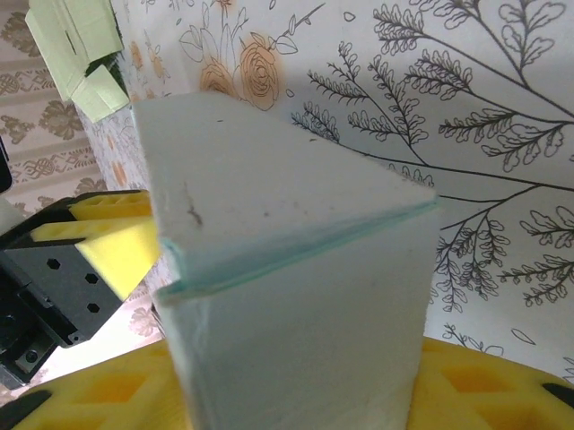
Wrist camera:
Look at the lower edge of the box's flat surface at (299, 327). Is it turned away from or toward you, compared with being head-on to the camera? away
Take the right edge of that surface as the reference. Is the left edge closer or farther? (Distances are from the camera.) closer
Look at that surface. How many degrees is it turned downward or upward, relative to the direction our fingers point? 3 degrees up
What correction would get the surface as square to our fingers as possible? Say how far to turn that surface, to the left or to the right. turn it 21 degrees left
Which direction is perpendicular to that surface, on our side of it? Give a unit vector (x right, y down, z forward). [0.36, 0.34, -0.87]
